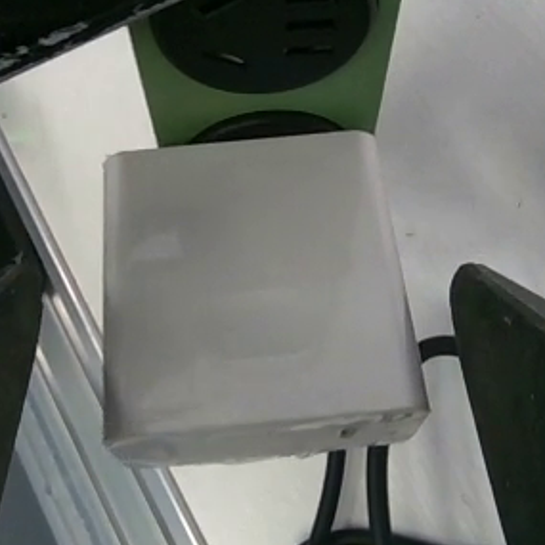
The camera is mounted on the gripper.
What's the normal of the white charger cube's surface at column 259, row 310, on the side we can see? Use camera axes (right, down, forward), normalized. x=-0.02, y=-0.32, z=-0.95
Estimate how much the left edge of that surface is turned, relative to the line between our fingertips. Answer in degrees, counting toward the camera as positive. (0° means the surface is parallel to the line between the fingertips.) -2
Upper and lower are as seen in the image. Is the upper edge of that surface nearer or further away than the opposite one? Further away.
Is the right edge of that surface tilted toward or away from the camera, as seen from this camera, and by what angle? Toward the camera by 2°.
